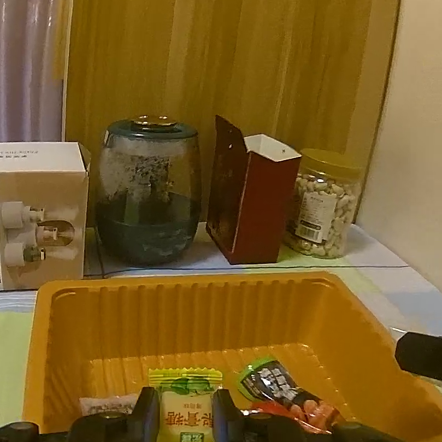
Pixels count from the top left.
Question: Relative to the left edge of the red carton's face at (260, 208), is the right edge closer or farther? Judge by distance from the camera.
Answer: farther

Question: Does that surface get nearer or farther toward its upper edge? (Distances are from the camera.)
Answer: nearer

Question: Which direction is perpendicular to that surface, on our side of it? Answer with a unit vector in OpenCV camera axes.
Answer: [0.30, 0.40, -0.87]

